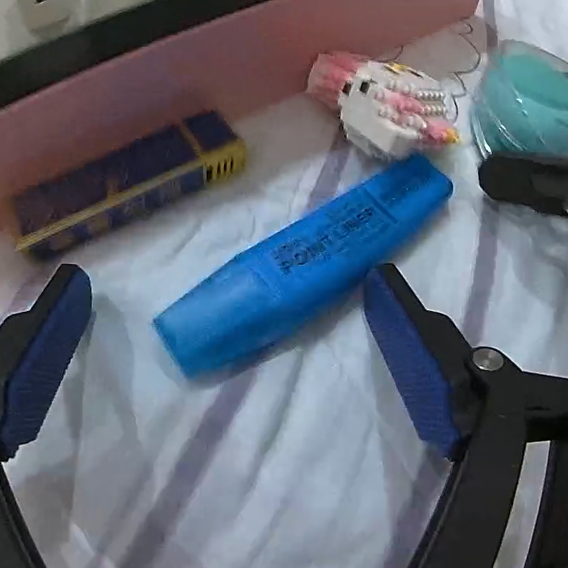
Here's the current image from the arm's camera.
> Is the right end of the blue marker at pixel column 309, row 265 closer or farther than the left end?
farther
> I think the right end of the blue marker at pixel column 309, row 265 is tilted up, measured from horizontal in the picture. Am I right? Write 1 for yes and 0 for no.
1
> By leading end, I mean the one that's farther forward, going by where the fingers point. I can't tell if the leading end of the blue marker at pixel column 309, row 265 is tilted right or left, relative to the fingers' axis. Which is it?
right
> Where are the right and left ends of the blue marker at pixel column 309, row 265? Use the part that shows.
column 437, row 164 and column 172, row 356
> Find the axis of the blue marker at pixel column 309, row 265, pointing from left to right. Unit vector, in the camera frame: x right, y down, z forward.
x=0.75, y=-0.53, z=0.39
